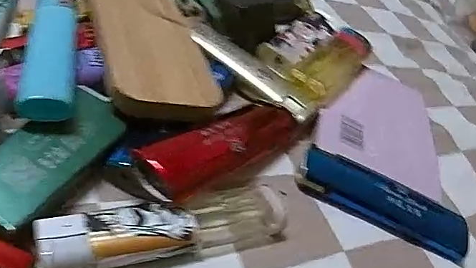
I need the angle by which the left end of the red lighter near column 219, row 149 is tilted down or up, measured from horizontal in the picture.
24° down.
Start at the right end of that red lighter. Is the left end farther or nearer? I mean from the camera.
Nearer.
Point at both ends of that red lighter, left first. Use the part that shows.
column 143, row 182 and column 295, row 114
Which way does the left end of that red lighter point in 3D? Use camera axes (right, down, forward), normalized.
x=-0.59, y=0.25, z=-0.77
